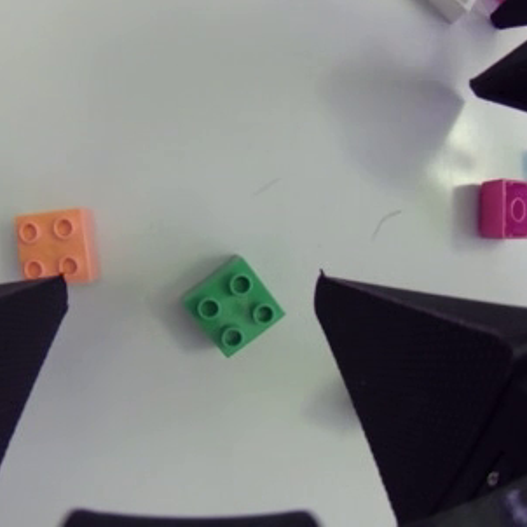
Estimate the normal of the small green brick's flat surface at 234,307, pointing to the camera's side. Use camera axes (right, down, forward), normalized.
x=0.18, y=0.10, z=-0.98
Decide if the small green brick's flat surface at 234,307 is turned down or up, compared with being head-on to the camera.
down
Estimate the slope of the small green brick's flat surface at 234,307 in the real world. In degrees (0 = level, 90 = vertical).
1 deg
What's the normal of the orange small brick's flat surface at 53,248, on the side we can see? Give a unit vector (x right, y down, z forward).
x=0.18, y=0.19, z=-0.97
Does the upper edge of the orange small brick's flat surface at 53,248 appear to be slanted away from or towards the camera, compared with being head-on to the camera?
towards
